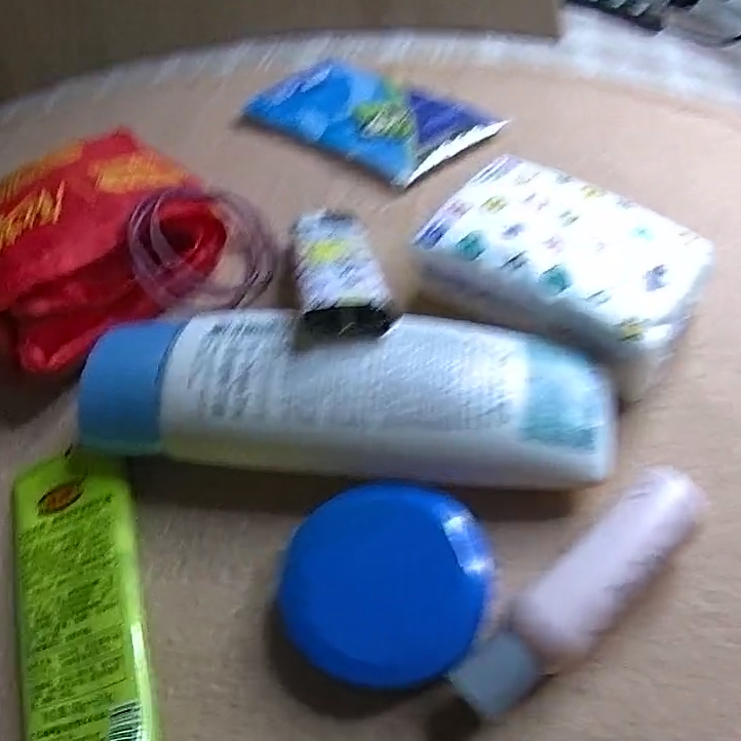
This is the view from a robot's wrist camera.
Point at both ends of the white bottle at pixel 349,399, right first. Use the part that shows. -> 616,430 and 78,396
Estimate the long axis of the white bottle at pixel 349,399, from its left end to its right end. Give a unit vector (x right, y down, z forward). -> (0.99, 0.05, -0.17)
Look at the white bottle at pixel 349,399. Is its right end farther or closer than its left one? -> Closer.
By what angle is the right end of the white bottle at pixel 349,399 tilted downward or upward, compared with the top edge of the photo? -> 4 degrees downward.
